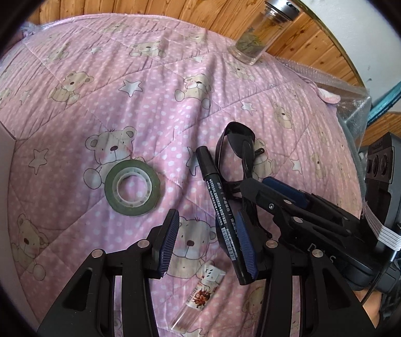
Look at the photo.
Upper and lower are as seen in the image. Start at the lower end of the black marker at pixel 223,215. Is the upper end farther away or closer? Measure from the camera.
farther away
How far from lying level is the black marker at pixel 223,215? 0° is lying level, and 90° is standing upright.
15°
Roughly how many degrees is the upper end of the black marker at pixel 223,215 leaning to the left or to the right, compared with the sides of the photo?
18° left
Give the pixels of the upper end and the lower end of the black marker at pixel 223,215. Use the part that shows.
201,146 and 245,284
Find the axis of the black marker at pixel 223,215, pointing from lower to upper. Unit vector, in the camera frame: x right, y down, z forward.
(-0.24, -0.83, 0.51)
